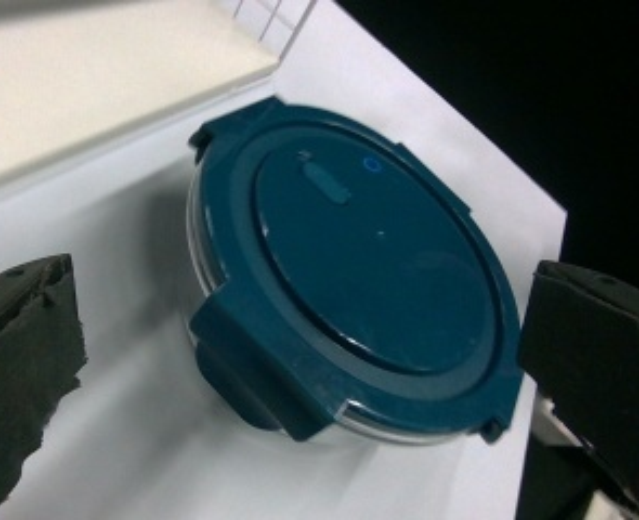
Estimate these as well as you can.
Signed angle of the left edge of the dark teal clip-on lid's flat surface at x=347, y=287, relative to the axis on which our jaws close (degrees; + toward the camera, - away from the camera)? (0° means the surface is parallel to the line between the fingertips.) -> 24
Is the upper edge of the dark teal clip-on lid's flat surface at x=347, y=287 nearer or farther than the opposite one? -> farther
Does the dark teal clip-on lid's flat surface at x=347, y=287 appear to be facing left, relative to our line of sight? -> no
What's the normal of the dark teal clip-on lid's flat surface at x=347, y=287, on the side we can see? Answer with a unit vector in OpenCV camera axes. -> x=0.51, y=-0.54, z=-0.67
